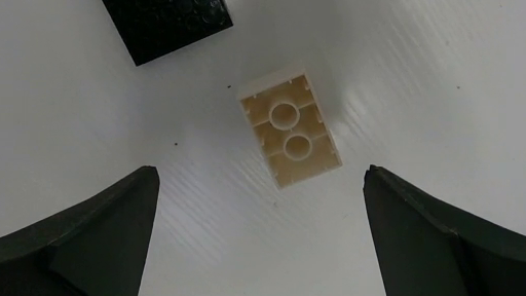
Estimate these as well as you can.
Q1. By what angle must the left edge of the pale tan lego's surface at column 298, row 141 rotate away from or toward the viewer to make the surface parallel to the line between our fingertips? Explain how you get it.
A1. Normal (right, down, forward): x=0.02, y=0.45, z=-0.89
Line between the fingertips: x=1.00, y=-0.01, z=0.00
Result: Turn it 1 degree away from the viewer.

